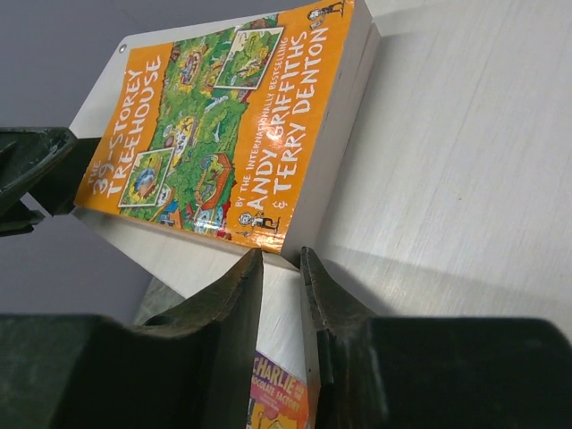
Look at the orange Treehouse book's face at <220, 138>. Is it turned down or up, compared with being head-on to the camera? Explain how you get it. Normal (right, down, forward): [-0.58, -0.28, -0.77]
Result: Up
